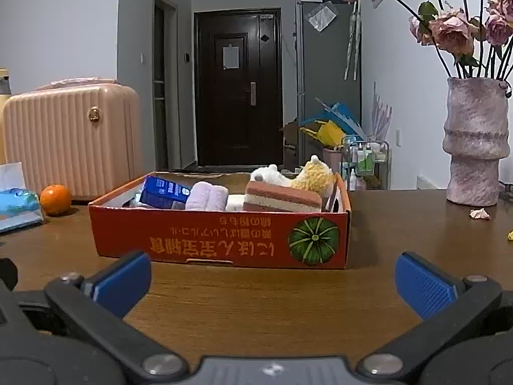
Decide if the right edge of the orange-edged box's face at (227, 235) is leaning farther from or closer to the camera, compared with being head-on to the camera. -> Closer
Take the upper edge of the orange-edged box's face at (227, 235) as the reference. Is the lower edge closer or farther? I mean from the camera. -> Farther
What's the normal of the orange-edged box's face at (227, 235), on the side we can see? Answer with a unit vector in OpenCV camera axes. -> x=-0.14, y=0.30, z=-0.94
